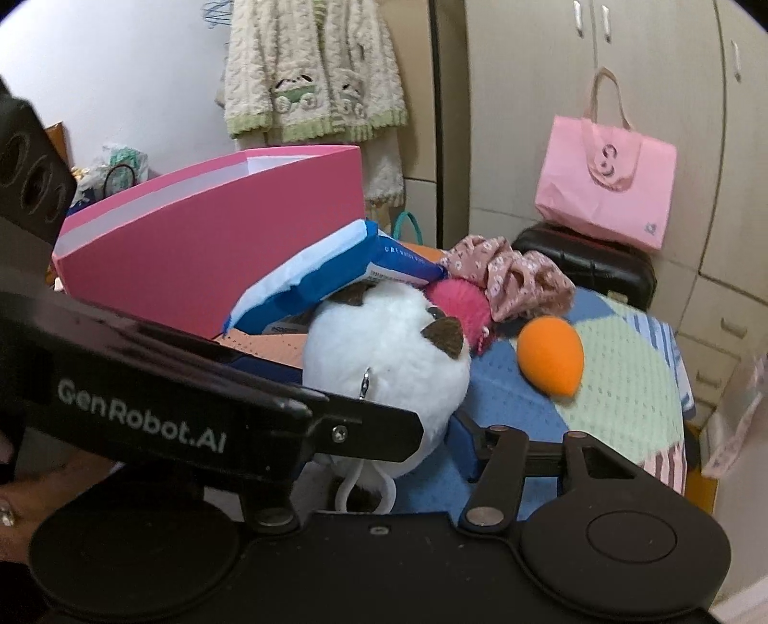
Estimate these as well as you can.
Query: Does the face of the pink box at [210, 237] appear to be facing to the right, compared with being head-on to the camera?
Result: yes
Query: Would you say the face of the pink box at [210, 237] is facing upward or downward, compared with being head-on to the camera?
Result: downward
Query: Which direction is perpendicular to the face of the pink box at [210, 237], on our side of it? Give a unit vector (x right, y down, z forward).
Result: (0.82, 0.29, -0.50)
